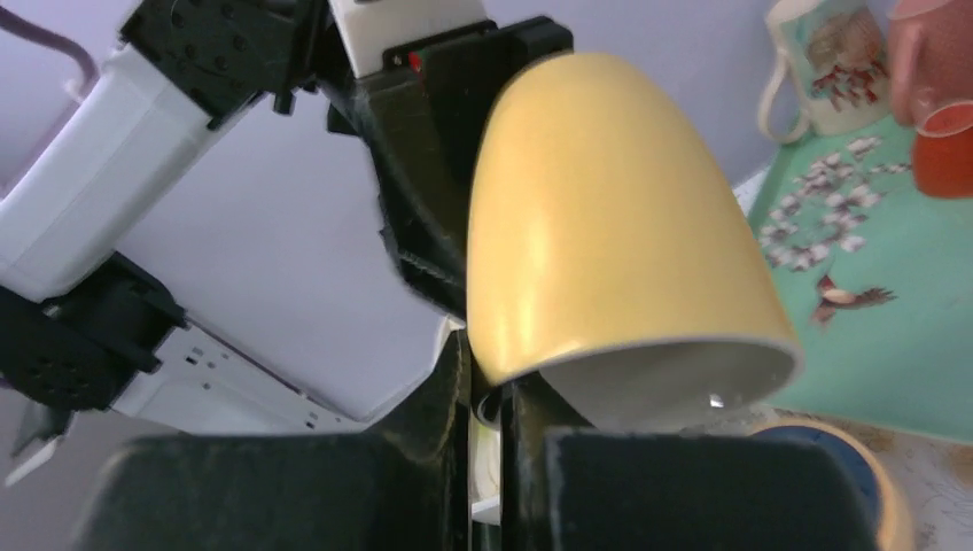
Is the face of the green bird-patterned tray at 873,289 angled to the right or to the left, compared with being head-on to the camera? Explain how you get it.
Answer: Normal (right, down, forward): (-0.65, -0.64, -0.41)
Result: To the left.
